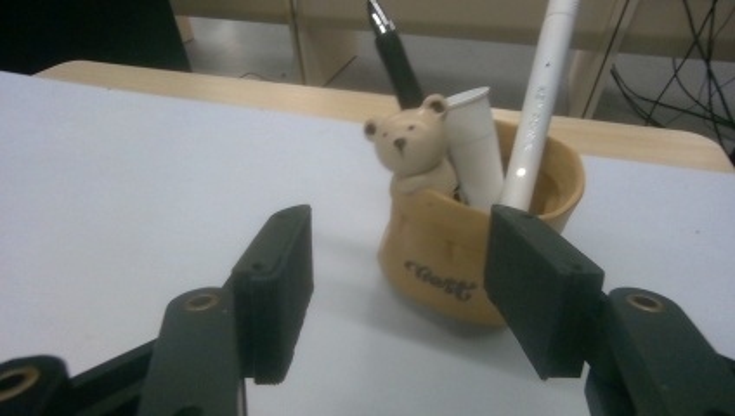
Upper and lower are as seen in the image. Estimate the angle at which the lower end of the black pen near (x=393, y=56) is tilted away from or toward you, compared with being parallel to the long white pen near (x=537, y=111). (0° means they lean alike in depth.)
Away from me by 6 degrees.

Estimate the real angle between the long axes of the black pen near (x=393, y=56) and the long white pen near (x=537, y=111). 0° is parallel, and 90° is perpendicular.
38 degrees.

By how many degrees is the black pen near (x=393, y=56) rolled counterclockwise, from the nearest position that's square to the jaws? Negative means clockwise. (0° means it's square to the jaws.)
25

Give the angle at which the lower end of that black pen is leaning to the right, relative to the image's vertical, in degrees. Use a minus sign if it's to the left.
23

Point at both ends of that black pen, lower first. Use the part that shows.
(x=415, y=107) and (x=369, y=0)

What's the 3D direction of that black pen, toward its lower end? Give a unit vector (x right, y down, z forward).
(0.40, 0.92, 0.04)

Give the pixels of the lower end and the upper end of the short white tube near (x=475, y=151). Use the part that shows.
(x=486, y=210) and (x=464, y=91)

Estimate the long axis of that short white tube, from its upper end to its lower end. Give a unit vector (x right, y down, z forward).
(0.23, 0.96, 0.17)

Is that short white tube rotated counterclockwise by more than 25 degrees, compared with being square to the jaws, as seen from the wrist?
No.

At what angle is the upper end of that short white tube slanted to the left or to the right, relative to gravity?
To the left by 23 degrees.

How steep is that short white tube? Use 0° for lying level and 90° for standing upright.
56 degrees.

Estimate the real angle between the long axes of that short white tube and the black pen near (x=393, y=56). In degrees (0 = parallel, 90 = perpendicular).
13 degrees.

